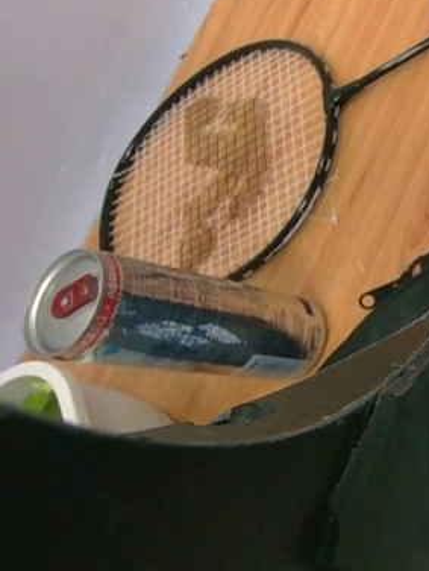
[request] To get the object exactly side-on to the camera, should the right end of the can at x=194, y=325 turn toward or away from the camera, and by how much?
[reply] Turn it toward the camera by 32 degrees.
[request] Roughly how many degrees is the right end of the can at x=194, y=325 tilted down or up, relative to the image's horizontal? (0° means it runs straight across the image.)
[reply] Down by 9 degrees.
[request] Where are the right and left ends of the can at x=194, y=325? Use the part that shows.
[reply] x=325, y=346 and x=32, y=300
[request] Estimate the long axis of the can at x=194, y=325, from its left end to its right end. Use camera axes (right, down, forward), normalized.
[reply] [0.82, 0.23, 0.53]
